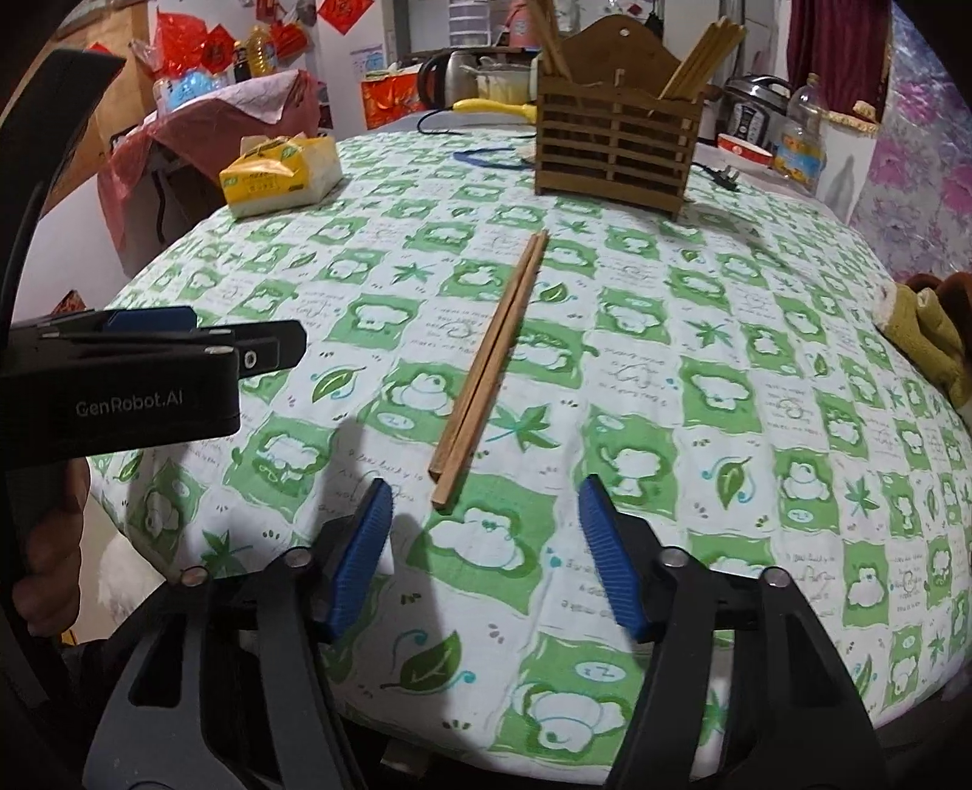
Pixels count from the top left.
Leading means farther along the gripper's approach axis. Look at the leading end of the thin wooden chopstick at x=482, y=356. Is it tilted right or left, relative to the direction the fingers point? Right.
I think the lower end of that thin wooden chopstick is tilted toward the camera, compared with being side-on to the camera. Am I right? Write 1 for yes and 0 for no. 1
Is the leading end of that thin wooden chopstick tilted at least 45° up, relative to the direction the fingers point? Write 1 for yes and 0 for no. 0
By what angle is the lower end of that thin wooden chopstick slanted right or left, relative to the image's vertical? Left by 23°.
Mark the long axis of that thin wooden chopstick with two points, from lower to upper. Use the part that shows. x=431, y=479 and x=535, y=234
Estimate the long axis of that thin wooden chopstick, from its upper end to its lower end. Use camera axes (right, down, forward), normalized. (-0.29, 0.75, -0.59)
